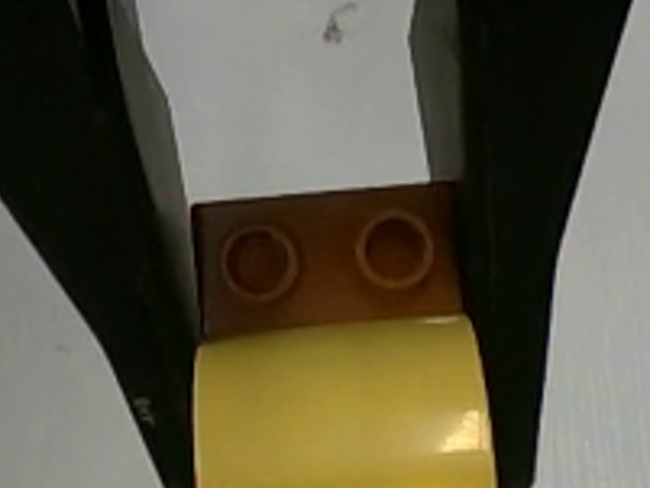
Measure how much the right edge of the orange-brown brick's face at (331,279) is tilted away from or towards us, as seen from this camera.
Away by 2°.
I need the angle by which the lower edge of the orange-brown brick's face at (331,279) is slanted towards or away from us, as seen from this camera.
Towards by 3°.
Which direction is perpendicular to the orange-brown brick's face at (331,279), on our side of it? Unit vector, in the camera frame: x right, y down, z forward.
(0.02, -0.07, -1.00)
